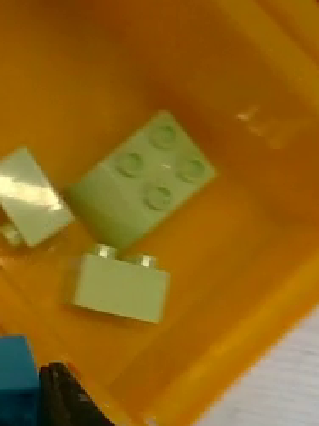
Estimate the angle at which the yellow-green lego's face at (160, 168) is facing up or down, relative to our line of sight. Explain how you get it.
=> Normal (right, down, forward): (0.24, -0.14, -0.96)
Result: Up by 12°.
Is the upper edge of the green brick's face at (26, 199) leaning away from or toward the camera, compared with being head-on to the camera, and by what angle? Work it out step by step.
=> Normal (right, down, forward): (0.19, -0.11, -0.98)
Result: Away by 8°.
